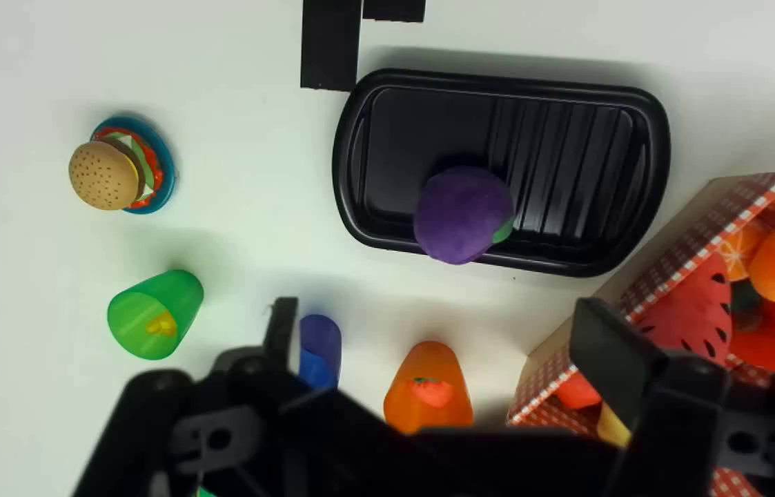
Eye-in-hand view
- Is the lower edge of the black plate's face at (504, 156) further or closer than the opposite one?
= Further
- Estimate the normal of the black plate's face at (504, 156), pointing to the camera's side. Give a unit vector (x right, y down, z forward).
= x=-0.15, y=0.38, z=-0.91
